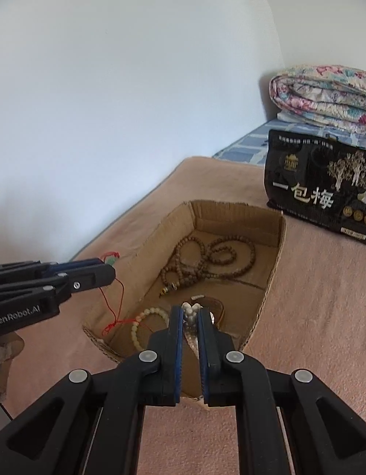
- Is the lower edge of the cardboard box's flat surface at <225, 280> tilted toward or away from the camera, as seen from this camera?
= Toward.
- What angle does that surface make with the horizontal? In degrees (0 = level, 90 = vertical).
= 1°.
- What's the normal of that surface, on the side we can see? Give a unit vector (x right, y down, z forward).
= (-0.24, -0.72, -0.65)
